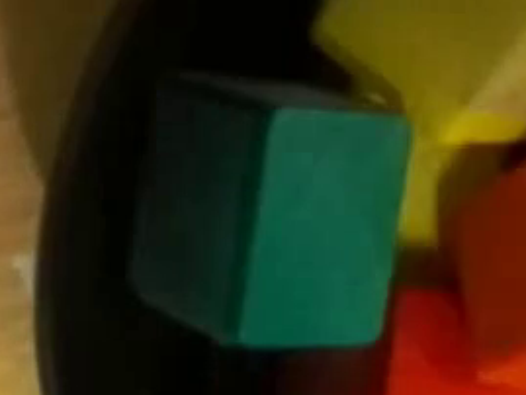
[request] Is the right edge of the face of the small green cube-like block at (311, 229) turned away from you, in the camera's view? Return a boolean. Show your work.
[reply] Normal (right, down, forward): x=0.53, y=0.25, z=-0.81
Result: true
